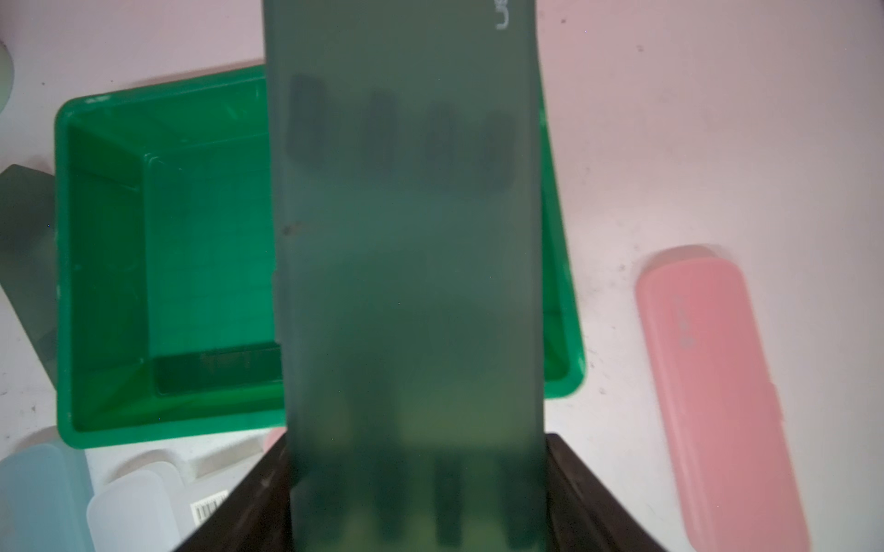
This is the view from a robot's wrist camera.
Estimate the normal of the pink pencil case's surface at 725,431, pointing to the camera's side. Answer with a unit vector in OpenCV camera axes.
(0.00, -0.08, -1.00)
